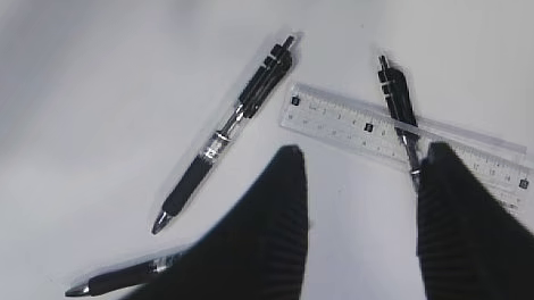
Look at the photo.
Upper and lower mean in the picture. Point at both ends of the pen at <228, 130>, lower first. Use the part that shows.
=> <151, 232> and <295, 39>
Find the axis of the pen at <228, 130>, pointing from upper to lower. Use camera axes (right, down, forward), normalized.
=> x=-0.57, y=0.79, z=0.21
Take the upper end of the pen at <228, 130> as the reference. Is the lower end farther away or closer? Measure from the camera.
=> Farther away.
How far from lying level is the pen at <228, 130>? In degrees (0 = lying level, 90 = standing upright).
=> 0°.
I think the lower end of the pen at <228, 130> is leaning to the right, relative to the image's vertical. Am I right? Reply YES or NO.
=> NO
